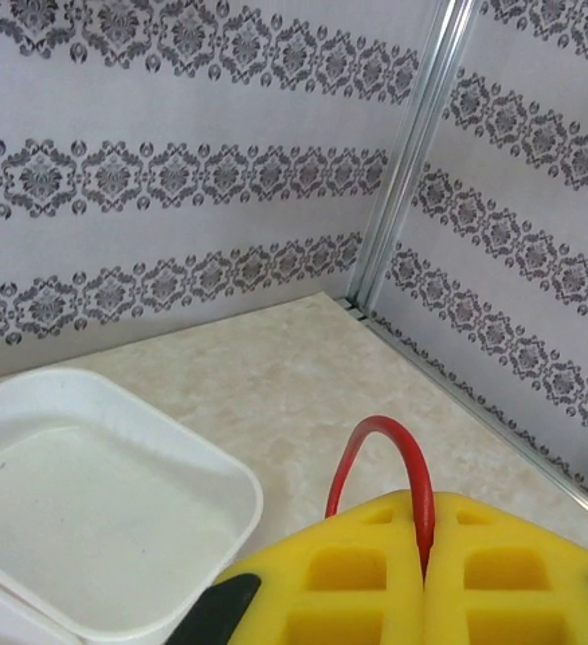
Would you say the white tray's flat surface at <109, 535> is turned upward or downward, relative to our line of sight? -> up
